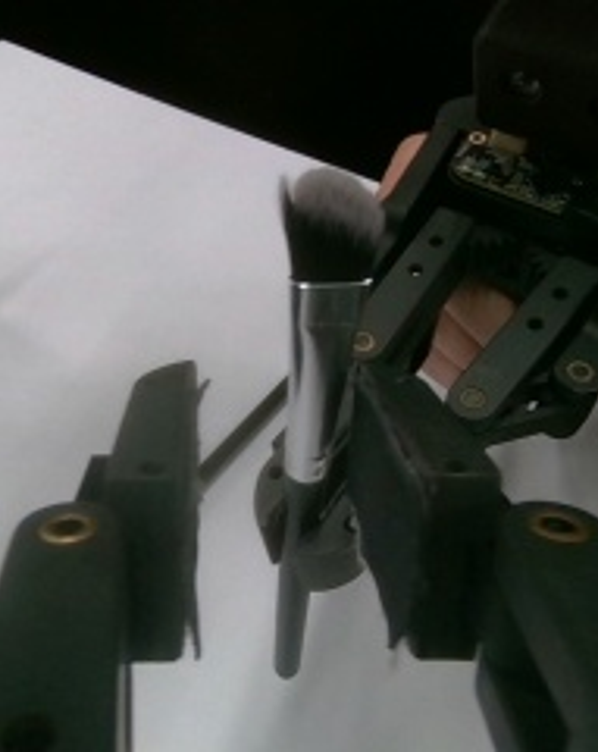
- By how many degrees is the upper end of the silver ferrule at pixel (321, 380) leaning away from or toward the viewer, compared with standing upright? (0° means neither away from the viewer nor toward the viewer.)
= Toward by 2°.
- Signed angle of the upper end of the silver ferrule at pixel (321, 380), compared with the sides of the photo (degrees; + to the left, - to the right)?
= -7
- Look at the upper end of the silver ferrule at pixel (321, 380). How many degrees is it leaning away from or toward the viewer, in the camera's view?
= Toward by 44°.
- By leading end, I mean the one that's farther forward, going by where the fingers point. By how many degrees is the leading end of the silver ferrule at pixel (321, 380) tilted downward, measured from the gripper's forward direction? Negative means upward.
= 65
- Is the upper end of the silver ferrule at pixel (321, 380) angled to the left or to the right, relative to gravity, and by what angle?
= Left by 12°.
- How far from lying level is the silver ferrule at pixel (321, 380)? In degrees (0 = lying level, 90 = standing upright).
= 77°.
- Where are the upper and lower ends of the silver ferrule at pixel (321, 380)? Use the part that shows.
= (332, 277) and (309, 482)
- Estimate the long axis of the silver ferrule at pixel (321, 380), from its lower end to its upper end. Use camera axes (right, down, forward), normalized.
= [0.06, -0.74, -0.67]
